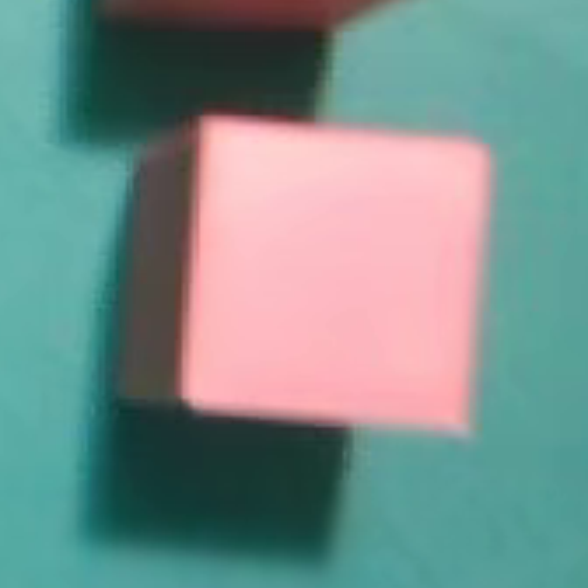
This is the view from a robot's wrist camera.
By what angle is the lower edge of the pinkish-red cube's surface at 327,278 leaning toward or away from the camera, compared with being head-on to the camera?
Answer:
toward by 1°
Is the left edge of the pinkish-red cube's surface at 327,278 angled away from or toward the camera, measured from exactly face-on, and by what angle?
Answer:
toward by 20°
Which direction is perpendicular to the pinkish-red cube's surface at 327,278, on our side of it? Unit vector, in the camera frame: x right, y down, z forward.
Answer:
(0.32, -0.01, -0.95)
